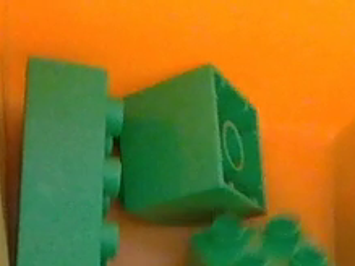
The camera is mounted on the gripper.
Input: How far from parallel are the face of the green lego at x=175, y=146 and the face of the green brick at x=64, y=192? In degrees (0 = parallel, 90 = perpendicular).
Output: 45 degrees
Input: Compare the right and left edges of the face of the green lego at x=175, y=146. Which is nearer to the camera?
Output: The right edge
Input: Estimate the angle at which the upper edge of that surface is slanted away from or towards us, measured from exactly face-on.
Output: Away from us by 15 degrees
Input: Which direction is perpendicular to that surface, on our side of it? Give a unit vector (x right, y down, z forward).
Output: x=-0.46, y=-0.24, z=-0.85
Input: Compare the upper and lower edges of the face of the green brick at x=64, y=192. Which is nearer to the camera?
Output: The lower edge
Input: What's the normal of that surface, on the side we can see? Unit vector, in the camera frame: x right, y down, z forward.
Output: x=0.28, y=-0.41, z=-0.87
